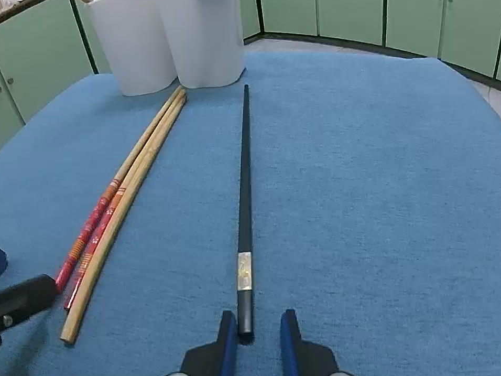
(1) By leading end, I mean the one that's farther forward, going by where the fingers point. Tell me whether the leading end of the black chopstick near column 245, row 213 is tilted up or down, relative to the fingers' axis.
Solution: Up.
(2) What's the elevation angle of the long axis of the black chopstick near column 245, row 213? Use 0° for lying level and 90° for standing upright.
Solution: 0 degrees.
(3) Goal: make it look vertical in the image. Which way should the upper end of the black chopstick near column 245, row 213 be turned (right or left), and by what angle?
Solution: 0 degrees.
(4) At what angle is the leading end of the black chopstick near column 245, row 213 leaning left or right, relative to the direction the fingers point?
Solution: Left by 2 degrees.
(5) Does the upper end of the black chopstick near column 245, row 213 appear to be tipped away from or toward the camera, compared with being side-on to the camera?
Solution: Away from the camera.
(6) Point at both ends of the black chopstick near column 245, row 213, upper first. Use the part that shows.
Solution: column 246, row 84 and column 244, row 342
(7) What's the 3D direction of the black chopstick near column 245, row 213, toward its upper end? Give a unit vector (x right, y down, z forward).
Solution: (-0.01, -0.65, 0.76)
